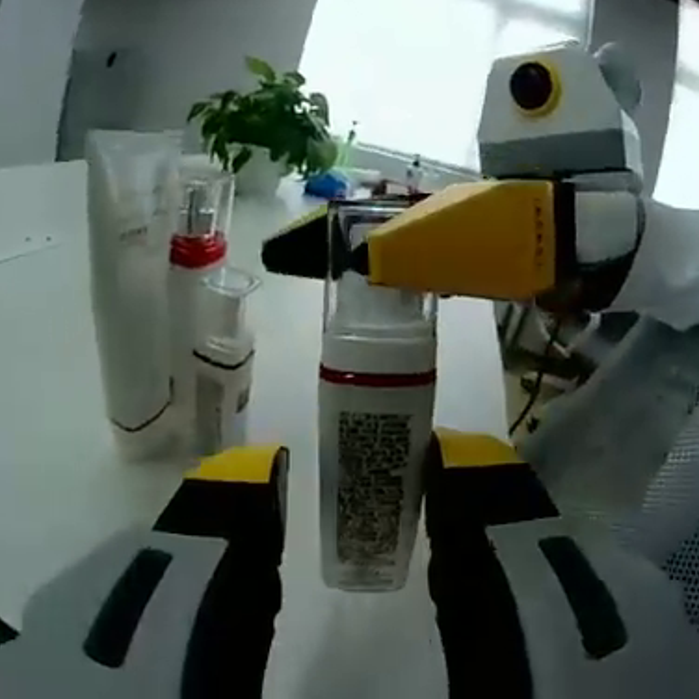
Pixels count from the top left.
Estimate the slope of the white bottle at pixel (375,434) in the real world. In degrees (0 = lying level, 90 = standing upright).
72 deg
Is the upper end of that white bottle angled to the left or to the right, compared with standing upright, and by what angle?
14 deg left
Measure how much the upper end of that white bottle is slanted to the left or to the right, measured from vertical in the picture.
4 deg right
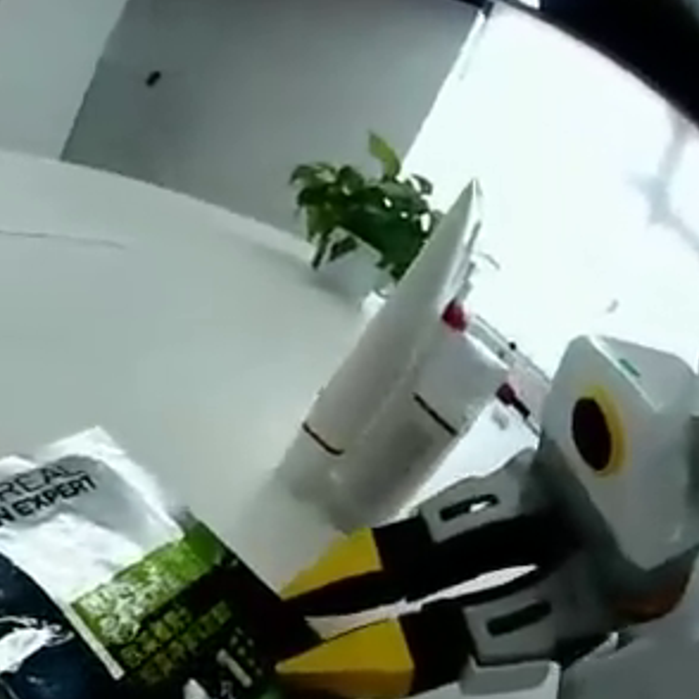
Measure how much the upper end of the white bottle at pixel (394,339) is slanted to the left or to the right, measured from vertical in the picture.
34 deg right
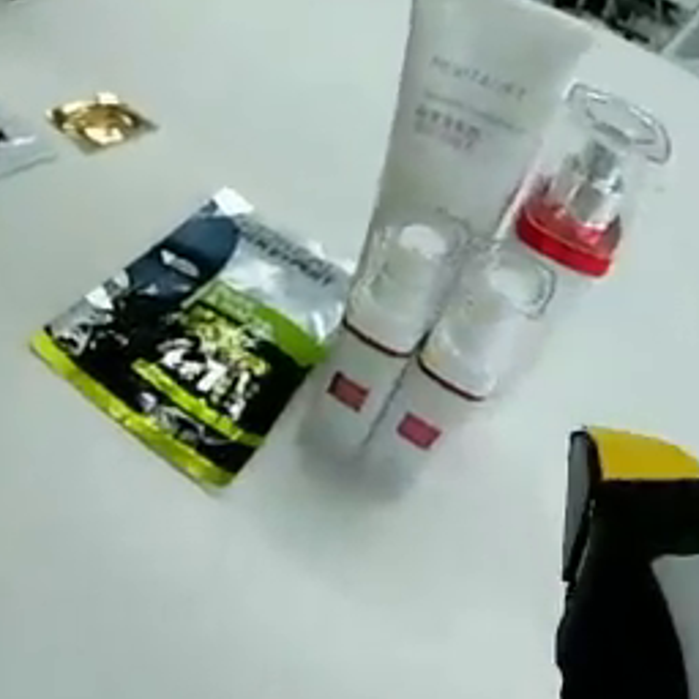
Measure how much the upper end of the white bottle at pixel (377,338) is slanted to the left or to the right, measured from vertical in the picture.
26 deg right
